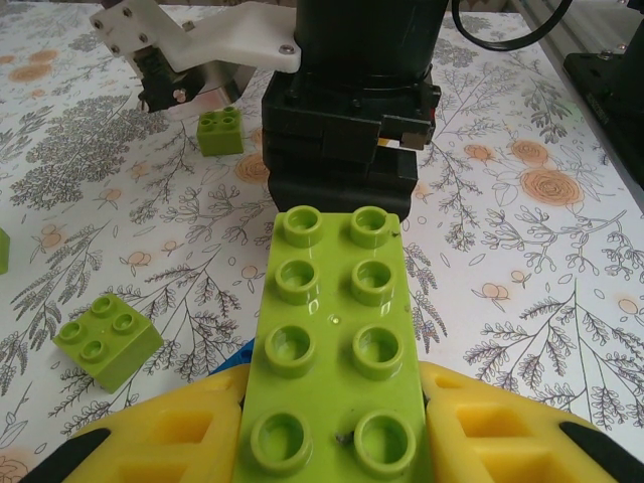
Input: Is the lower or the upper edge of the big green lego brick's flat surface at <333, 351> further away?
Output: Upper.
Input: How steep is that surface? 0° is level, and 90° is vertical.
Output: 1°.
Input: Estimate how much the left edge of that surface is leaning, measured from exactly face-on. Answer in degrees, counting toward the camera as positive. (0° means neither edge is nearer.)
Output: -1
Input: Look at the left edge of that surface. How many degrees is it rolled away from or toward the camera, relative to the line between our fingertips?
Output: 0°.
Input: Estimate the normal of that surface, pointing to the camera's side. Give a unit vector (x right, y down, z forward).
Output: x=-0.04, y=-0.68, z=-0.73
